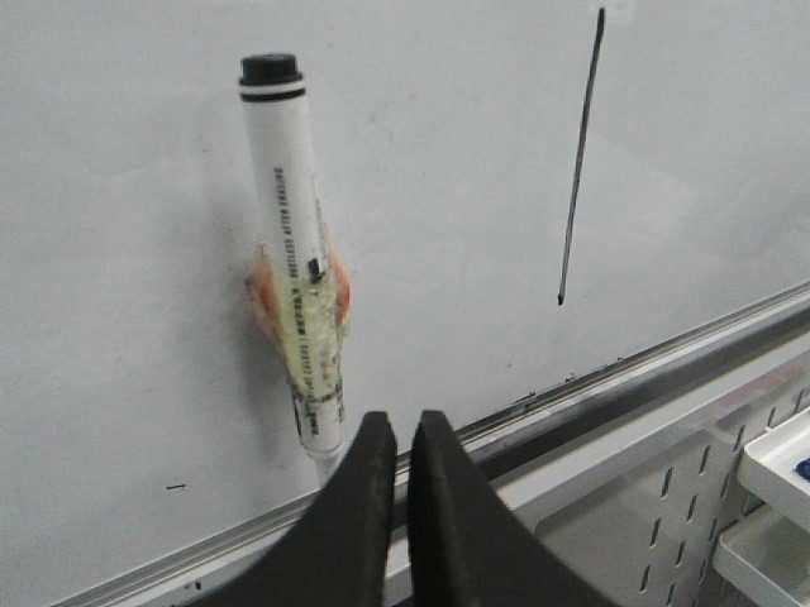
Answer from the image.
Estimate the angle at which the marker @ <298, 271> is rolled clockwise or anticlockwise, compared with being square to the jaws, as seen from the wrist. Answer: anticlockwise by 6 deg
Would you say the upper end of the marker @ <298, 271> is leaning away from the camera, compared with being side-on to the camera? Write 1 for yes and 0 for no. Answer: 0
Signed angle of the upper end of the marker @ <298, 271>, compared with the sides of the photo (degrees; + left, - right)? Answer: 8
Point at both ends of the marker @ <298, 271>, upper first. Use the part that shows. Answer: <266, 55> and <328, 482>
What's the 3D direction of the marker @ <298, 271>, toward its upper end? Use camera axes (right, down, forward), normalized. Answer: x=-0.06, y=-0.90, z=-0.44
